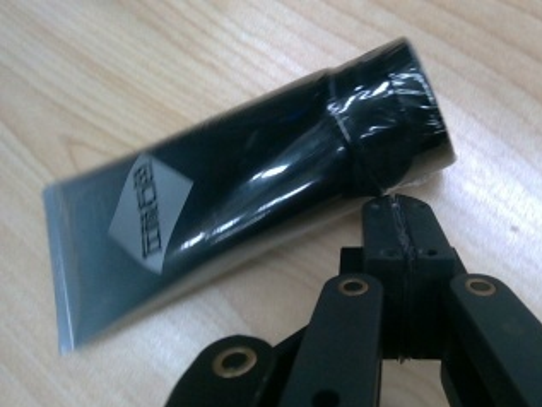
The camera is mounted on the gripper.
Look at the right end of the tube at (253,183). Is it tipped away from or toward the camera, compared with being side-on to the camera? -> Toward
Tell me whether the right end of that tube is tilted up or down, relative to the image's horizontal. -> Up
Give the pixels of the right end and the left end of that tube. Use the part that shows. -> (434,97) and (19,294)
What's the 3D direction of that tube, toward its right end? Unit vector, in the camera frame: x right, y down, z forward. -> x=0.84, y=-0.40, z=-0.38
